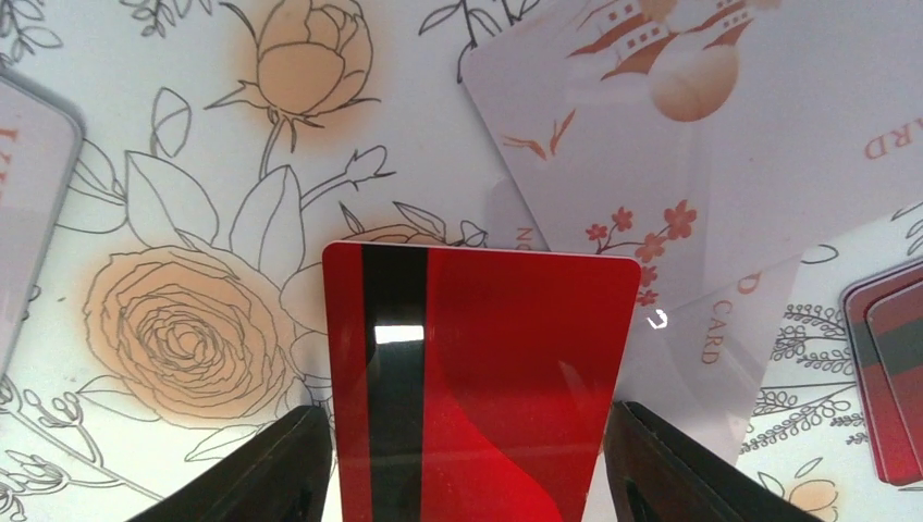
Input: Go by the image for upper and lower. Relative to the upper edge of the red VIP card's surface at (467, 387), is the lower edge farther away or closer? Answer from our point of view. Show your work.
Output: Normal (right, down, forward): (-0.01, 0.41, -0.91)
Result: Farther away.
